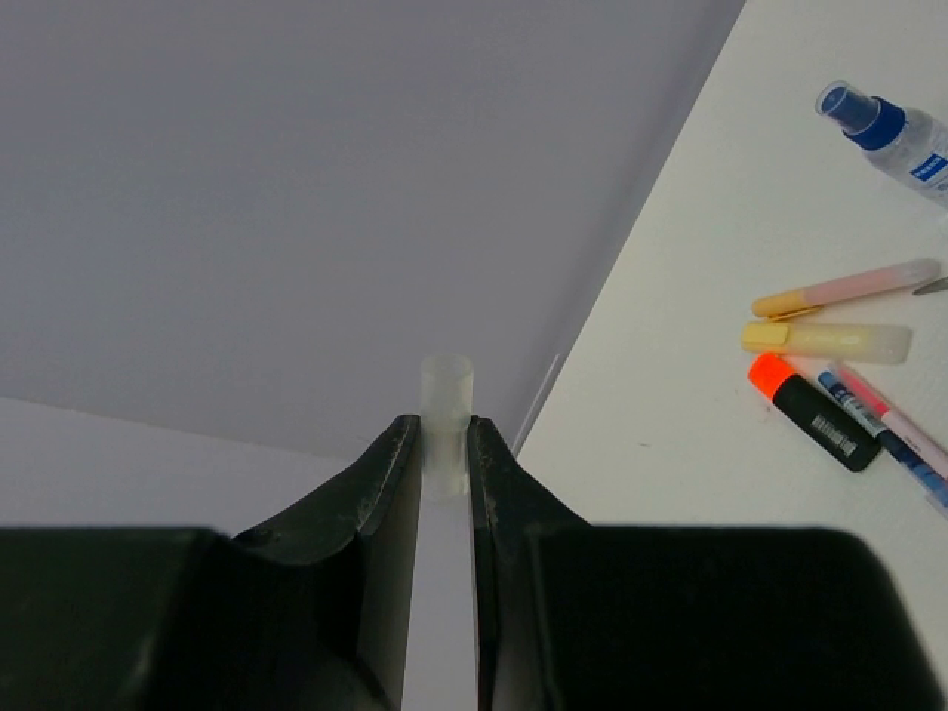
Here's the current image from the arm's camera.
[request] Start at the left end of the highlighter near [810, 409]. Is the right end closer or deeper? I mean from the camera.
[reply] Closer
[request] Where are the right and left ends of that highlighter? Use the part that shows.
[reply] [871, 461] and [754, 362]
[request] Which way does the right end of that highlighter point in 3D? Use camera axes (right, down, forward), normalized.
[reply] x=0.24, y=0.52, z=-0.82
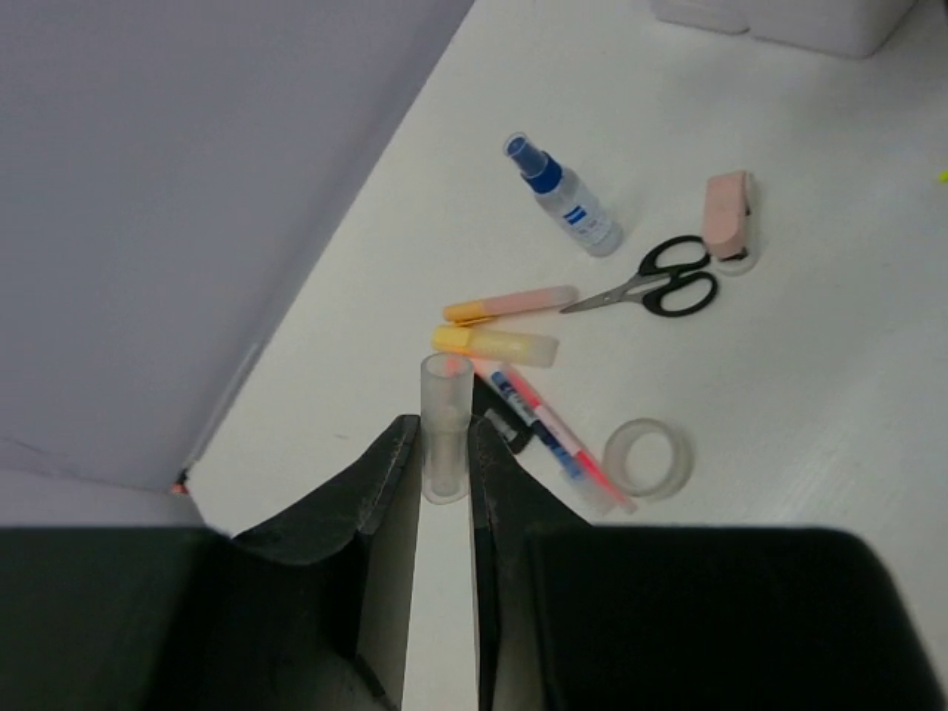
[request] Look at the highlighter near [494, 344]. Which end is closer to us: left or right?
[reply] Right
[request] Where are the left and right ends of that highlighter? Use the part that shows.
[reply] [432, 335] and [556, 354]
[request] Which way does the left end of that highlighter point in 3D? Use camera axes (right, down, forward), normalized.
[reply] x=-0.83, y=-0.13, z=0.55
